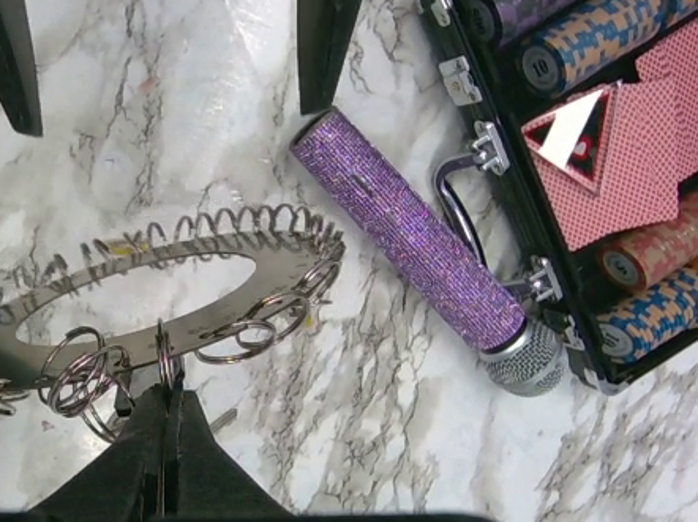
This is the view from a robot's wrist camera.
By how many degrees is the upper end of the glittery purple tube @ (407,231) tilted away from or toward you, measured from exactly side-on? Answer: 22° toward
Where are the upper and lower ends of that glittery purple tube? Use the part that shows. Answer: (312,124) and (507,343)
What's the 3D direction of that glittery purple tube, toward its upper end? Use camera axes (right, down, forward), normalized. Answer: (-0.64, -0.69, -0.34)
